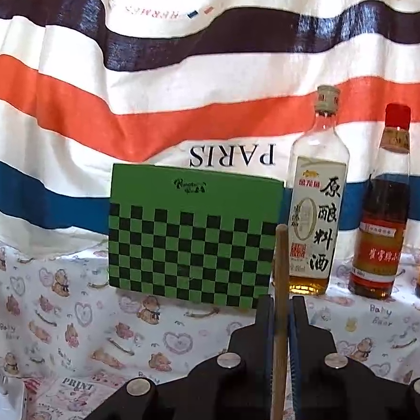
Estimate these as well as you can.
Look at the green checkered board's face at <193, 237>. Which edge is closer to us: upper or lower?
The upper edge.
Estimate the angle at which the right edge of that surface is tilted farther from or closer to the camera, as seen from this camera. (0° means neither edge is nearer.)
12 deg closer to the camera.
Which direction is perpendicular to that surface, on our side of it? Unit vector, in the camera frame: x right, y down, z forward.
[-0.15, 0.14, -0.98]
